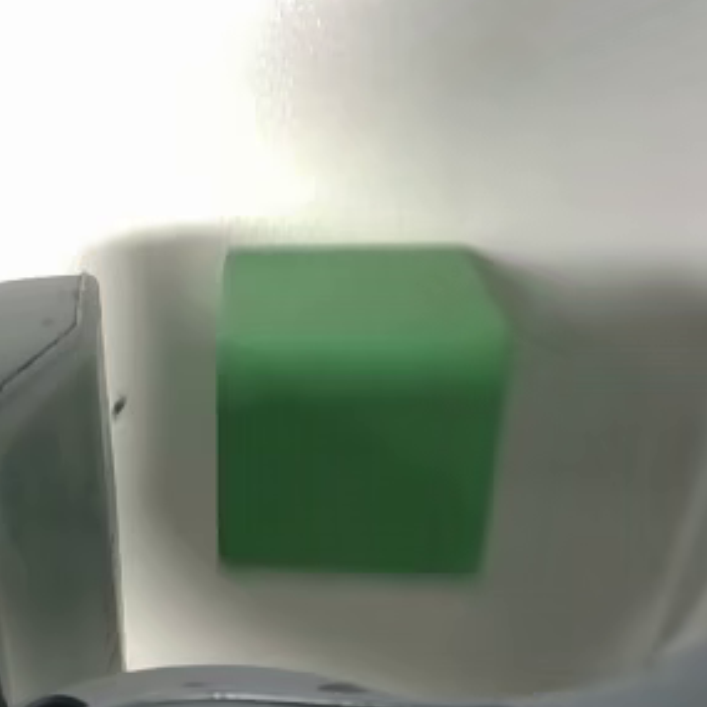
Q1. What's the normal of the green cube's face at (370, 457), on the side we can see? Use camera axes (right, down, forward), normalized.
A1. (0.06, 0.38, -0.92)

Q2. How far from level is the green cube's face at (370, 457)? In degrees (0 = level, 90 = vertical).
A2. 2 deg

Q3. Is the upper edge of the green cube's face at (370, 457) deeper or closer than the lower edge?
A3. closer

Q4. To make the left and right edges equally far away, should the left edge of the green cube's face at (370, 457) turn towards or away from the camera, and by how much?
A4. turn it 5 deg away from the camera

